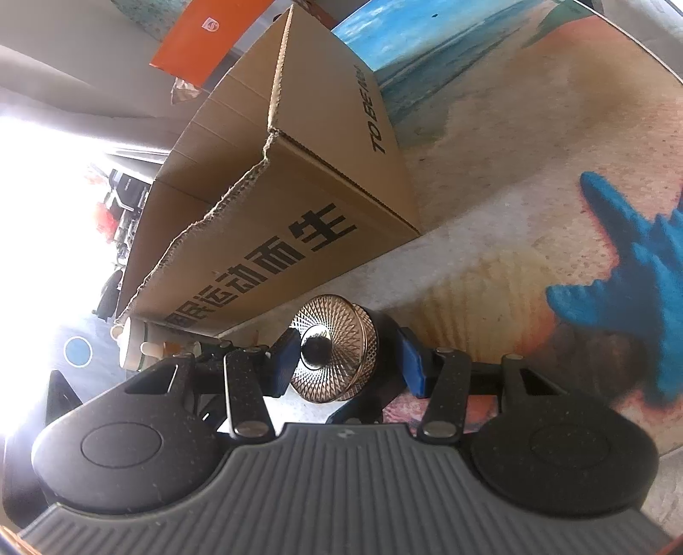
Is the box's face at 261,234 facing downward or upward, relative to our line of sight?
Down

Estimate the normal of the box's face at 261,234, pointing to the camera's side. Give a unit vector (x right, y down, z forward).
x=0.11, y=0.90, z=-0.41

